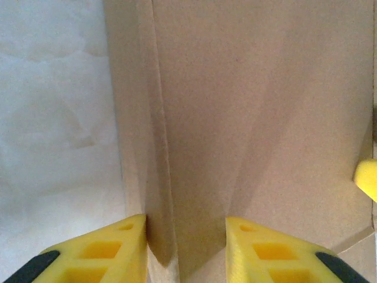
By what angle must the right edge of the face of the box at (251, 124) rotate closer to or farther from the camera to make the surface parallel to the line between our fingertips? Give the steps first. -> Normal (right, down, forward): [0.51, 0.04, -0.86]
Line between the fingertips: [1.00, 0.01, 0.01]
Result: turn it 30 deg closer to the camera
